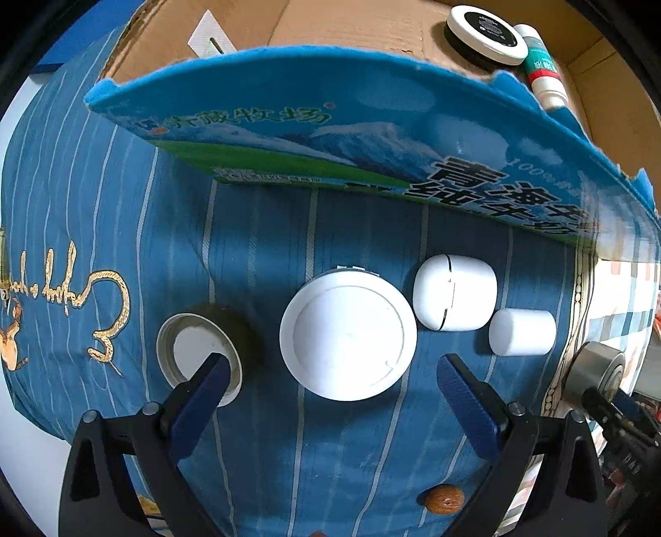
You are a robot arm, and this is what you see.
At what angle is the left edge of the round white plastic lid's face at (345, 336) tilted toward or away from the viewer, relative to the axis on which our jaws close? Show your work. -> Normal (right, down, forward): (-0.02, 0.05, -1.00)
Line between the fingertips: (1.00, 0.01, 0.01)
Result: 1° away from the viewer.
